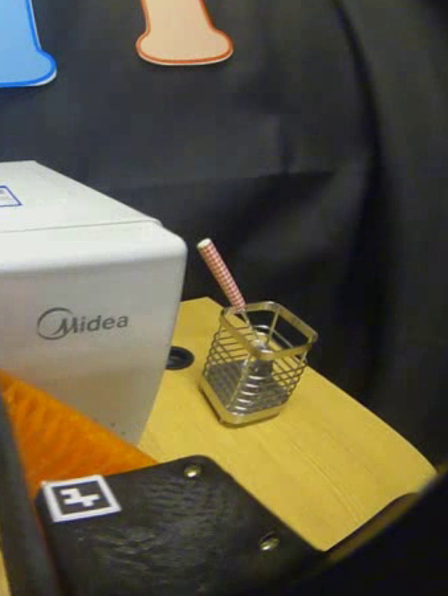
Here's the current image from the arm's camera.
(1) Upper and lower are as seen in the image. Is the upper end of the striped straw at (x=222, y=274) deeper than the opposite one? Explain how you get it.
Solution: Ends: upper (x=201, y=240); lower (x=240, y=308)
Axis, lower to upper (right, down, forward): (-0.45, -0.80, -0.39)
Result: nope
